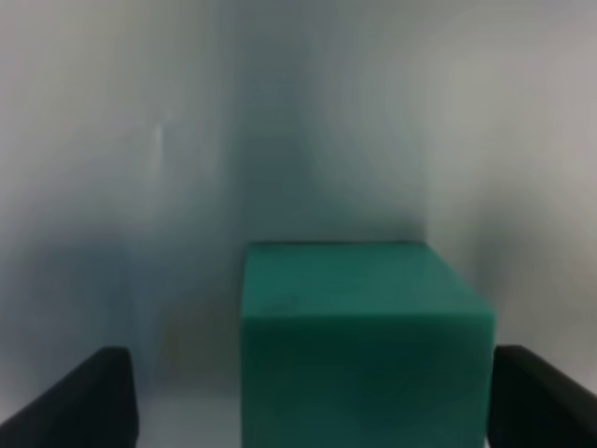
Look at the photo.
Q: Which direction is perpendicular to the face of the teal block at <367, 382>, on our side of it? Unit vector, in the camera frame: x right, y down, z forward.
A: [0.07, 0.22, -0.97]
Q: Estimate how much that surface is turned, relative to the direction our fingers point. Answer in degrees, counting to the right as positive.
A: 4
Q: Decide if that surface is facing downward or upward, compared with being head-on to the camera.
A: Down.
